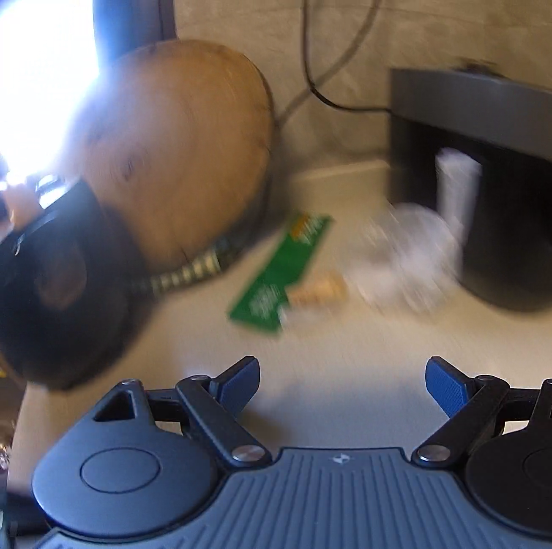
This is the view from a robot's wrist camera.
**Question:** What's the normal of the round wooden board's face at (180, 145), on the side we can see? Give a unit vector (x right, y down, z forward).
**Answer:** (-0.12, 0.26, -0.96)

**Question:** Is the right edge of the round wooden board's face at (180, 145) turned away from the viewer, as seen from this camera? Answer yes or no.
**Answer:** no

